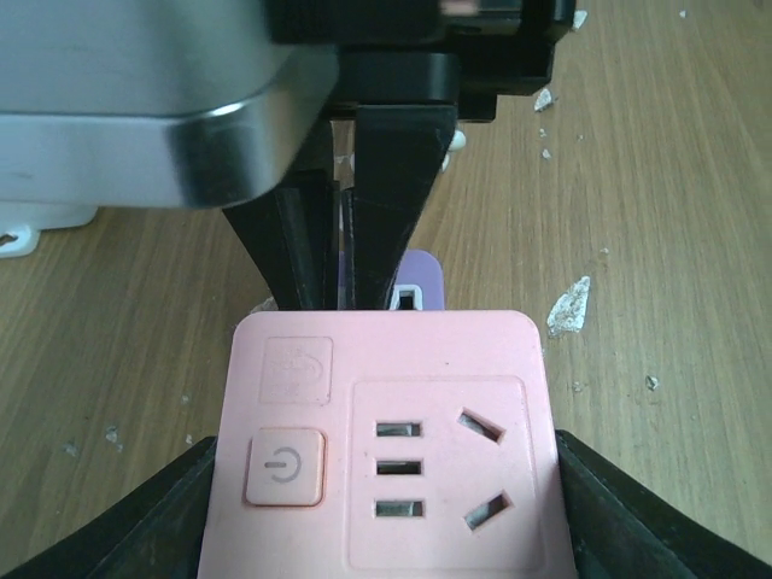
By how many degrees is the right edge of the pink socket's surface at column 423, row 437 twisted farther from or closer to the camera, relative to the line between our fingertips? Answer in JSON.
{"direction": "none", "degrees": 0}

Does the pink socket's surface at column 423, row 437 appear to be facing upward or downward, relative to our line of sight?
up

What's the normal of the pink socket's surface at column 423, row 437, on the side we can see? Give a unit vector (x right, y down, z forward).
[-0.01, -0.47, -0.88]

